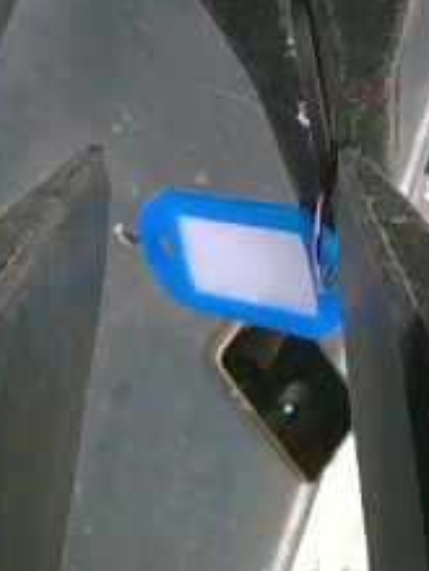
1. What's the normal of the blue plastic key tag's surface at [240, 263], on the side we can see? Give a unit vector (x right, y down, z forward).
[-0.64, 0.43, -0.64]
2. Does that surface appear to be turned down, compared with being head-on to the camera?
Yes.
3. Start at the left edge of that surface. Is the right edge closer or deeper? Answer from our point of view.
Closer.
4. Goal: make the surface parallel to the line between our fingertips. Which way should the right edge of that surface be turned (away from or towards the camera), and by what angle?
Turn it away from the camera by 37°.
